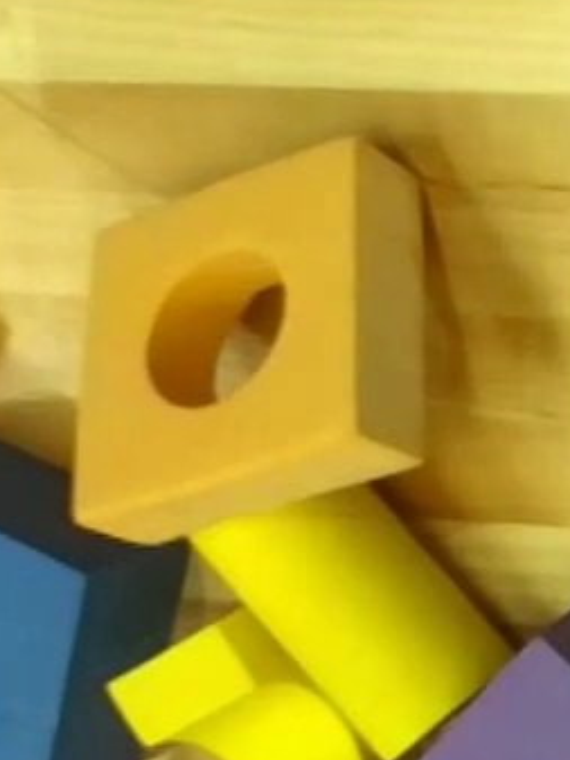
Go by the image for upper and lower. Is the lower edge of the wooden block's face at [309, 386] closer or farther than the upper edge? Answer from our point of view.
Closer
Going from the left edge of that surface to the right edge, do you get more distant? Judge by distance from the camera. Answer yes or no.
No
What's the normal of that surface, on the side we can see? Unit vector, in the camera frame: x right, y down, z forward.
(-0.69, -0.33, -0.64)
